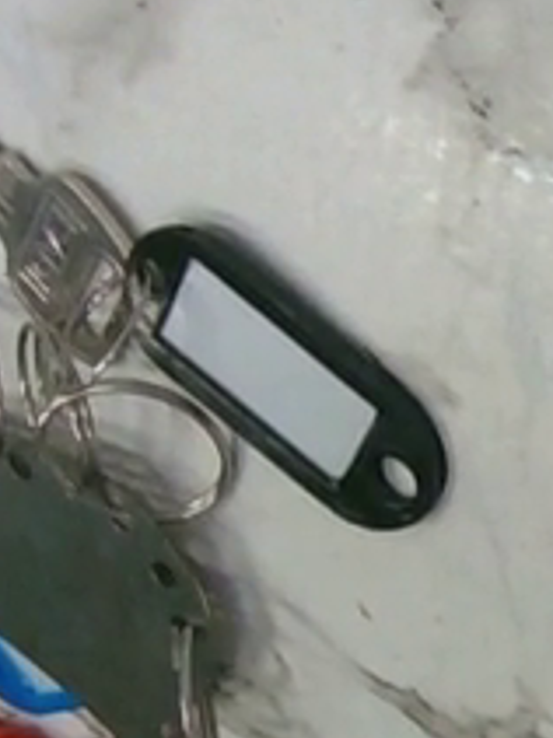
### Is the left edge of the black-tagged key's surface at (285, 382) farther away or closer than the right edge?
farther away

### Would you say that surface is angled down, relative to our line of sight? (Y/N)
Y

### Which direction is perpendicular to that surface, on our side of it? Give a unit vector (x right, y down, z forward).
[-0.63, 0.32, -0.71]

